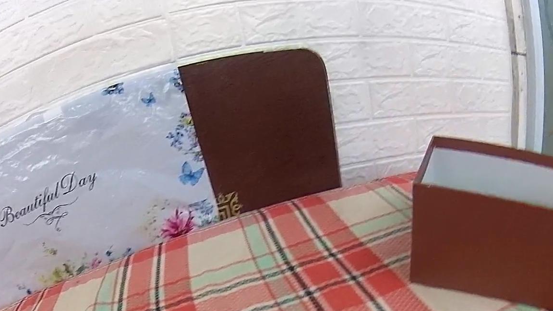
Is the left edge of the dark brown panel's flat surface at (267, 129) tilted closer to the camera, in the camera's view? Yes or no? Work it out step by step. Normal (right, down, forward): (0.29, 0.13, -0.95)
Result: yes
